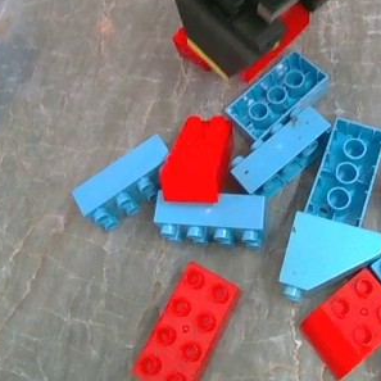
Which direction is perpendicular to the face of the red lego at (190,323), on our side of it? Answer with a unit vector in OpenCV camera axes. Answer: x=-0.22, y=-0.33, z=-0.92
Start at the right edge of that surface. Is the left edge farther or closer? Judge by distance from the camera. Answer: farther
